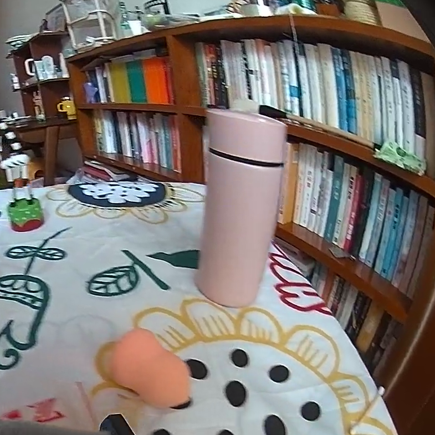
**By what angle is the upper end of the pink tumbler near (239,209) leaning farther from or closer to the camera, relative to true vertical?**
Closer to the camera by 1°.

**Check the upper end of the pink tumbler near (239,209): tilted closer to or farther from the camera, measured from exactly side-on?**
Closer to the camera.

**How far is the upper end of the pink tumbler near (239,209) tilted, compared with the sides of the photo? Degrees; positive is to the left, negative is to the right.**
-6

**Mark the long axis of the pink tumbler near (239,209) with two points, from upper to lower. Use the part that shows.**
(243,112) and (223,305)

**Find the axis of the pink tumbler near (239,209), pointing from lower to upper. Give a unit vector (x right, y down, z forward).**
[0.13, -0.91, -0.39]

